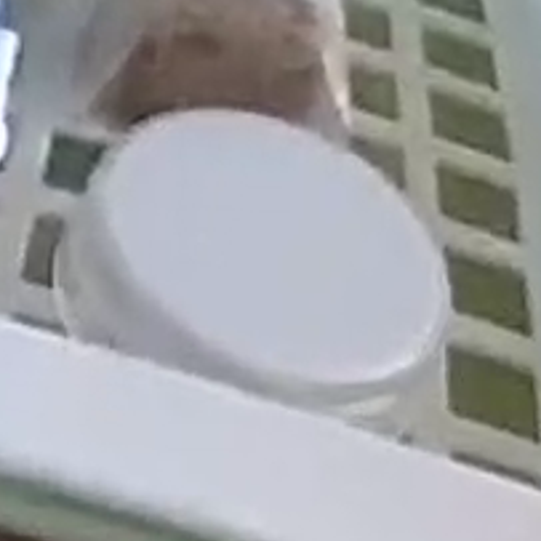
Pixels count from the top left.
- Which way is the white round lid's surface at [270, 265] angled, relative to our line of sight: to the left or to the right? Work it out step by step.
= Normal (right, down, forward): x=0.31, y=-0.69, z=-0.65
Result: right
